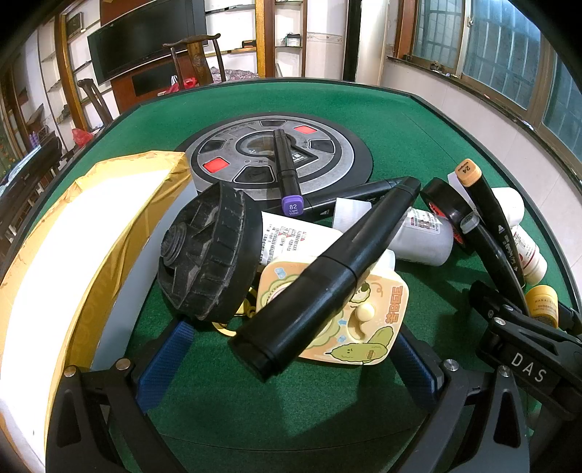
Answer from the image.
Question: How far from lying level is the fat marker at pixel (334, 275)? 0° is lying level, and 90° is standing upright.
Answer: 3°.

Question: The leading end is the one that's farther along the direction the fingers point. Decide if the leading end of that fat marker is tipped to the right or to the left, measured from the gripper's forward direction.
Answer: To the right.

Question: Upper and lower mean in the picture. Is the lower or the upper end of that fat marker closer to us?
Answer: The lower end.

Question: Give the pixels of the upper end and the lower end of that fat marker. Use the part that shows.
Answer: (415, 177) and (244, 366)

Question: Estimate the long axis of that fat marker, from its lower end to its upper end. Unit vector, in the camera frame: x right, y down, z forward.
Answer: [0.67, -0.53, 0.52]

